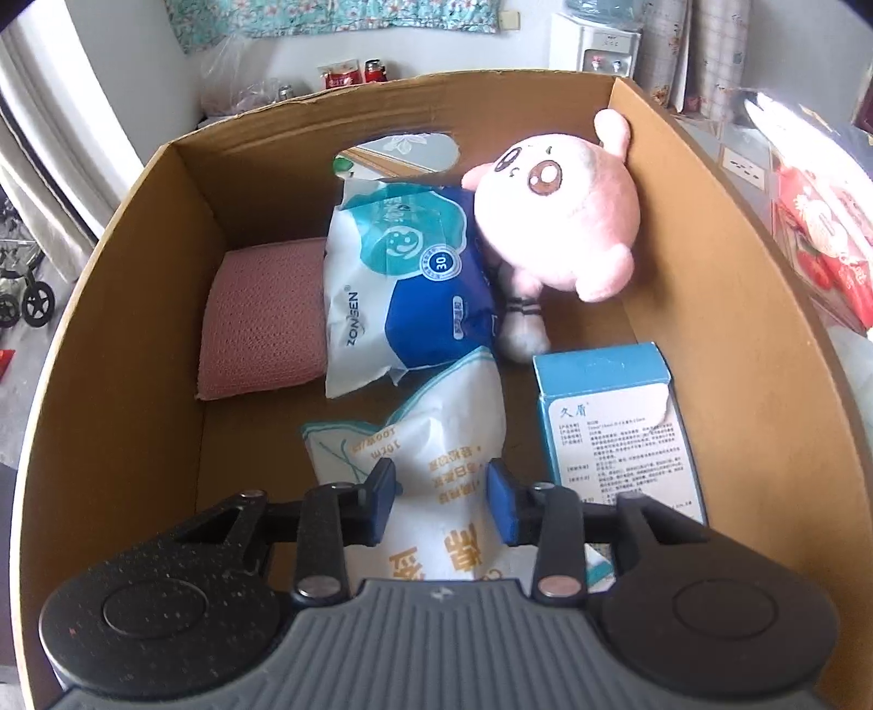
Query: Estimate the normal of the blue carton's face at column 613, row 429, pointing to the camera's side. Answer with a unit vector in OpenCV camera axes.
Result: [-0.18, -0.47, -0.87]
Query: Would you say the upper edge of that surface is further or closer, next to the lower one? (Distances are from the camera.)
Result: further
